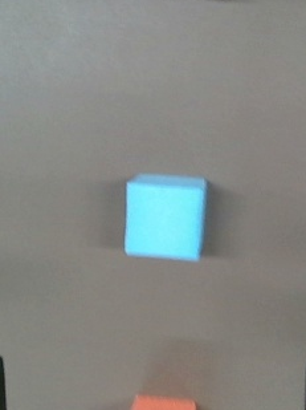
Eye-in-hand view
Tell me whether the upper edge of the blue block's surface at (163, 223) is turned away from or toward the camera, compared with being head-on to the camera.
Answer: toward the camera
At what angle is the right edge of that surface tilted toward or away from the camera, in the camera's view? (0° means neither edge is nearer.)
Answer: 6° toward the camera
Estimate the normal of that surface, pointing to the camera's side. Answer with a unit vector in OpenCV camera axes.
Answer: [-0.12, 0.18, -0.98]
